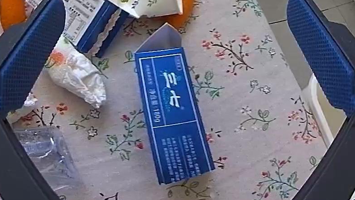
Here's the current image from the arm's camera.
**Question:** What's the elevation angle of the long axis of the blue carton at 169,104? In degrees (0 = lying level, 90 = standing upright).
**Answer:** 1°

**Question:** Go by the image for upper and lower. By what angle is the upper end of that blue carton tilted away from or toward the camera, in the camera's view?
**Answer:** 13° away

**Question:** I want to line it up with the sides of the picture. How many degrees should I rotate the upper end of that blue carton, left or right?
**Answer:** turn it 13° right

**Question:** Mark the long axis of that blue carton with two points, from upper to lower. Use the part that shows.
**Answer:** 152,26 and 189,180

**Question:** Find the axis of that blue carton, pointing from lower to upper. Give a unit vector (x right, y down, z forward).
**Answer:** x=-0.22, y=-0.95, z=0.22

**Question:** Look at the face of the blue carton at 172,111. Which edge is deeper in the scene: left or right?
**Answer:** right

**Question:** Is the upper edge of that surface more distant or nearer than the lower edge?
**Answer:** more distant

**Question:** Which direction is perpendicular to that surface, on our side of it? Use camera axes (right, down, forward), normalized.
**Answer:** x=0.15, y=-0.25, z=-0.96

